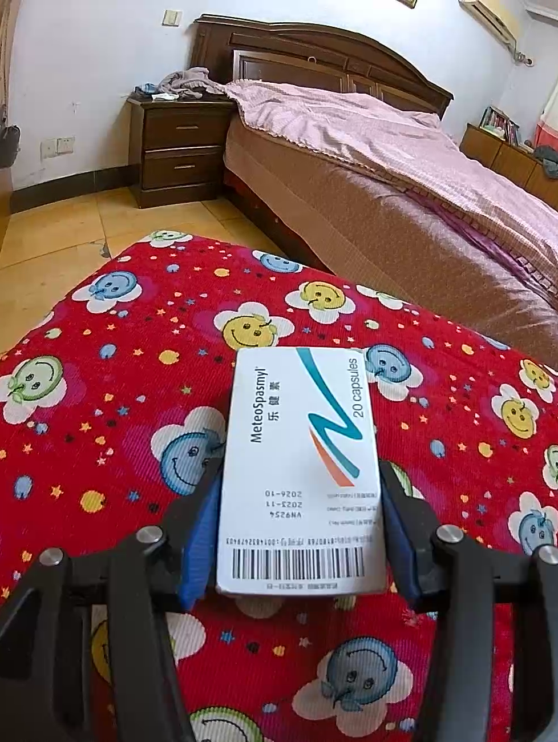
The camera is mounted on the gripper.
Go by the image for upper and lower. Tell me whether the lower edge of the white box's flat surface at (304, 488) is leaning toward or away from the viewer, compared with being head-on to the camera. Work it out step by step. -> Normal (right, down, forward): [-0.01, -0.58, -0.81]
Result: Toward the viewer.
